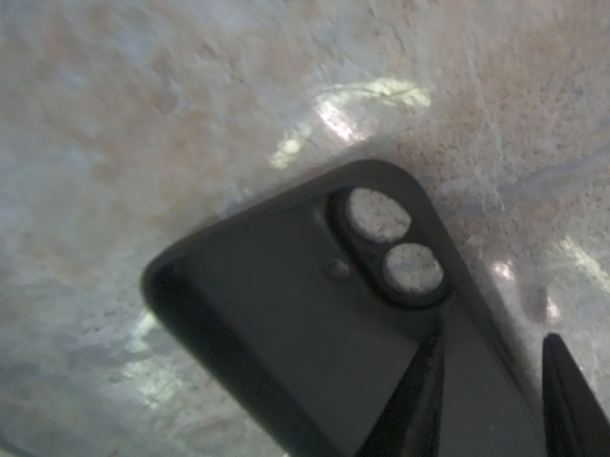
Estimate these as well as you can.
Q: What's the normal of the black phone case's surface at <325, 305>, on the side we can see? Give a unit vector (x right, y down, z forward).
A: x=-0.38, y=0.52, z=-0.77
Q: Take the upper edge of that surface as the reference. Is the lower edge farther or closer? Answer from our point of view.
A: farther
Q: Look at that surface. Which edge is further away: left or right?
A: the left edge
